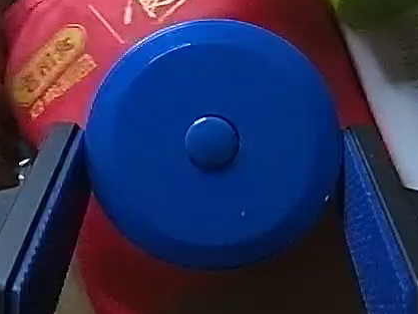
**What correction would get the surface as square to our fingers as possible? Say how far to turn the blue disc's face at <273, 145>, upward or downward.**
Turn it downward by 36 degrees.

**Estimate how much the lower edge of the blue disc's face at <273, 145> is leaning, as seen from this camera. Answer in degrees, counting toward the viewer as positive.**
5

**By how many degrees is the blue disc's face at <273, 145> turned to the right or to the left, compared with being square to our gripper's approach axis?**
To the left by 2 degrees.

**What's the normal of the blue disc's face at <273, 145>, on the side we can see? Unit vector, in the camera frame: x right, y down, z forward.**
(-0.02, -0.08, -1.00)

